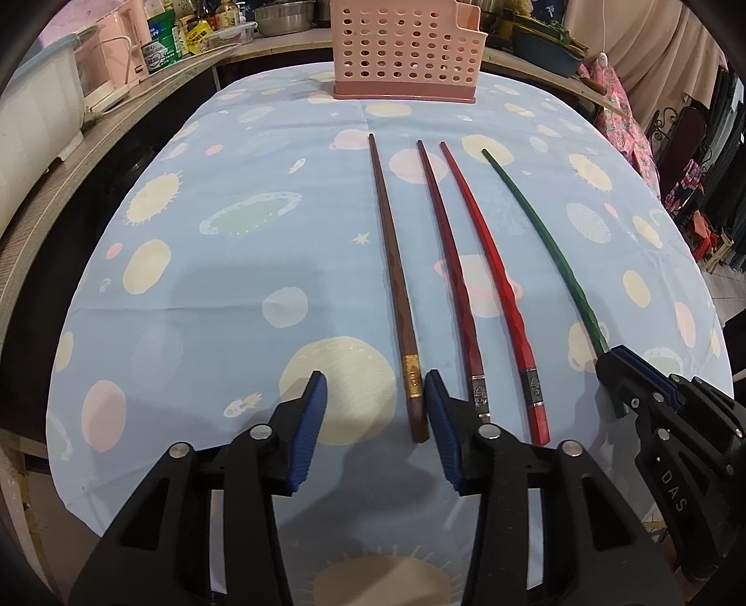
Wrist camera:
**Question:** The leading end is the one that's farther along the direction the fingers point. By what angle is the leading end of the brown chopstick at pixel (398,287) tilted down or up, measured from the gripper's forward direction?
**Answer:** Up by 46°

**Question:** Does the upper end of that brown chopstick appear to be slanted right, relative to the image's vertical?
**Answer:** Nope

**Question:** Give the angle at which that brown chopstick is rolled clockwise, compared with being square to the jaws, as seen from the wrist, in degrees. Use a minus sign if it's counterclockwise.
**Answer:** -8

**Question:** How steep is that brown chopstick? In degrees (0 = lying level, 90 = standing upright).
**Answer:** 0°

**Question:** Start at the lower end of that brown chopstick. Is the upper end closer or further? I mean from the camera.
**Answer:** Further

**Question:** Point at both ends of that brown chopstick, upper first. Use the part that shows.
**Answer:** (370,133) and (421,442)

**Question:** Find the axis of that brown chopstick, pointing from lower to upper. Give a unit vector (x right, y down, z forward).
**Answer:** (-0.10, -0.88, 0.47)

